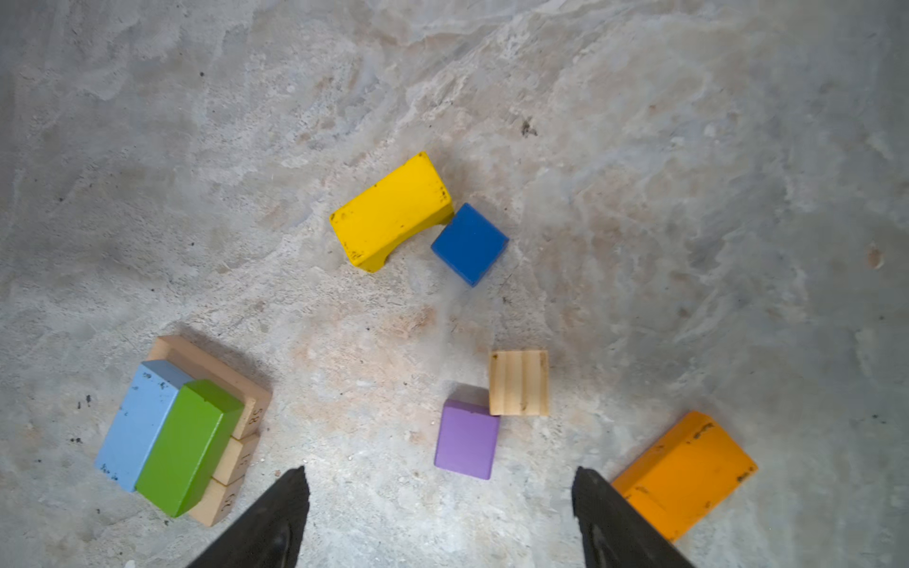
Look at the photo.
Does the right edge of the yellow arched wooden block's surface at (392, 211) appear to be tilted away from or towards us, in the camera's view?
towards
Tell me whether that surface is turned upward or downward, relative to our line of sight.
up
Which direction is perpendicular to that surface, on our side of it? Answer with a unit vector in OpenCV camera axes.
x=-0.09, y=-0.10, z=-0.99
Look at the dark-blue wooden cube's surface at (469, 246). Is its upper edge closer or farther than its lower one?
farther
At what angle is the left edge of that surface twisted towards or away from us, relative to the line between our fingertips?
away by 8°
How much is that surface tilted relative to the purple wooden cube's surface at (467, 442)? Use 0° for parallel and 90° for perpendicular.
1°
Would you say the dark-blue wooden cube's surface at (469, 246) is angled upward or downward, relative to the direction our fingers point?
up
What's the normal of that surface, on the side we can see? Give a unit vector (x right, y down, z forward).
x=-0.08, y=-0.11, z=-0.99
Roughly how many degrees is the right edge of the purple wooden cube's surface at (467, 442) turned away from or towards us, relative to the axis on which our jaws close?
towards by 9°
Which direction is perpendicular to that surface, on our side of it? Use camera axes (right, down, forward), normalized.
x=-0.10, y=-0.12, z=-0.99
